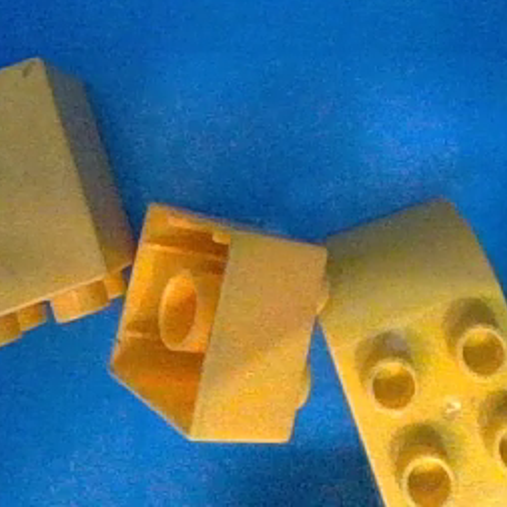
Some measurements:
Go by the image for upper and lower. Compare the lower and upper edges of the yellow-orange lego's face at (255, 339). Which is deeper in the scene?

Lower.

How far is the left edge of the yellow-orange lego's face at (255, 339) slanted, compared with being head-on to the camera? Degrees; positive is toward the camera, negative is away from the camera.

33

